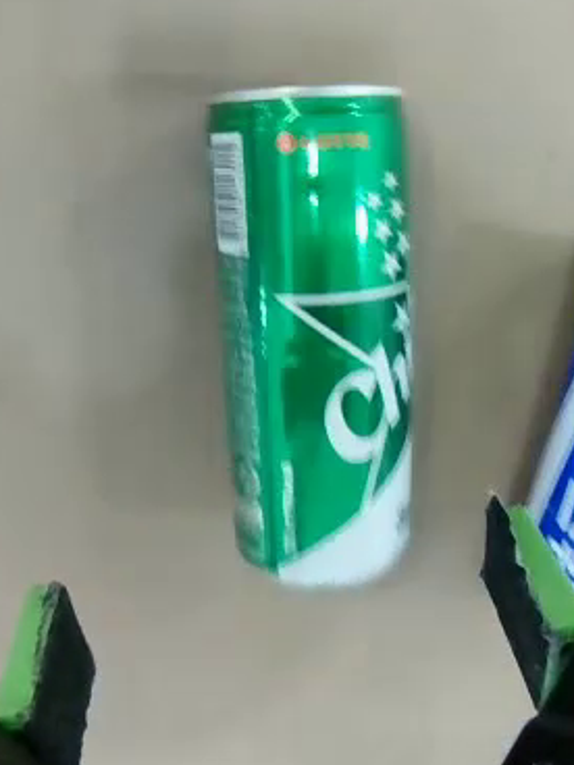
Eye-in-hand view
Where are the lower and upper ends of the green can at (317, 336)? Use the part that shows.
(326, 585) and (301, 87)
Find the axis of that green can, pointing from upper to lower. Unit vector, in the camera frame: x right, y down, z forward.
(0.06, 0.95, 0.31)
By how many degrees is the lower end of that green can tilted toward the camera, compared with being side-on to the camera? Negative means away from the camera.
-16
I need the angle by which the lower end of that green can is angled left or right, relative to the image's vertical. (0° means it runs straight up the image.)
right by 3 degrees
